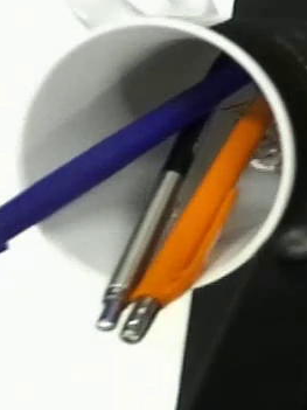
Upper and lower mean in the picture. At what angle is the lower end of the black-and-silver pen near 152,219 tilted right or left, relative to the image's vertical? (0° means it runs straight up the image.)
25° left.

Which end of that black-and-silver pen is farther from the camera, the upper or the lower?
Upper.

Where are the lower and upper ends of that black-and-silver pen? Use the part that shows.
101,330 and 198,118

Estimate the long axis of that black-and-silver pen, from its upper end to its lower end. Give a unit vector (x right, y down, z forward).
[-0.29, 0.76, -0.59]

